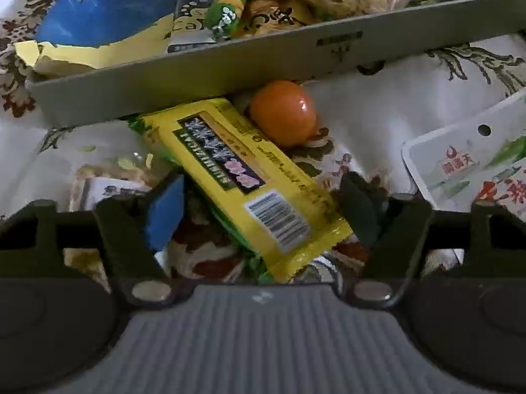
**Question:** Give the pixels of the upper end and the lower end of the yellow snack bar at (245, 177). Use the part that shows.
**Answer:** (166, 92) and (327, 258)

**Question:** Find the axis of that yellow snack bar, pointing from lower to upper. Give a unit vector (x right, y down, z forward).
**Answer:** [-0.63, -0.65, 0.43]

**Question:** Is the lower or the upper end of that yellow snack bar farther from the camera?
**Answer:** the upper end

